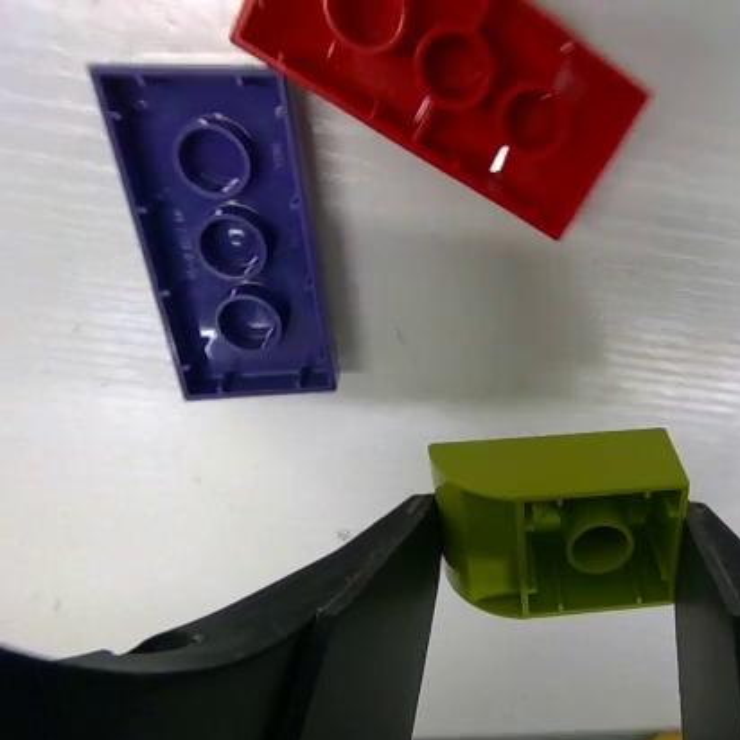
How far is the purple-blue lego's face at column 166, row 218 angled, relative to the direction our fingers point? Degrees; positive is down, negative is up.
-19
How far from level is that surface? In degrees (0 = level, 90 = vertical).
4 deg
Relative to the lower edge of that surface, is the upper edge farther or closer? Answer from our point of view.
closer
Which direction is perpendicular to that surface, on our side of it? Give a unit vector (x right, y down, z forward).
x=0.00, y=0.43, z=-0.91
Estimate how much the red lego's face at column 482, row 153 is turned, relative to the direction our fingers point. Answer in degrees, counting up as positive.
21
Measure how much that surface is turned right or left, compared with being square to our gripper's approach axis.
10 deg right
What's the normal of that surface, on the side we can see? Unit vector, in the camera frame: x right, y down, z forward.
x=-0.10, y=0.40, z=-0.91
